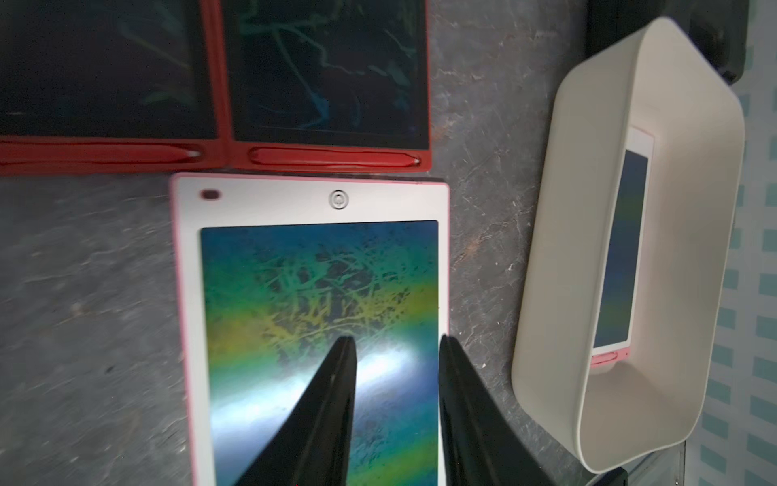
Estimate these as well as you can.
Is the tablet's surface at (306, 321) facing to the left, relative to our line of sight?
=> No
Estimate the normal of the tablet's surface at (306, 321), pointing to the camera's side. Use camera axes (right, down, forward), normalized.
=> x=0.44, y=0.00, z=-0.90
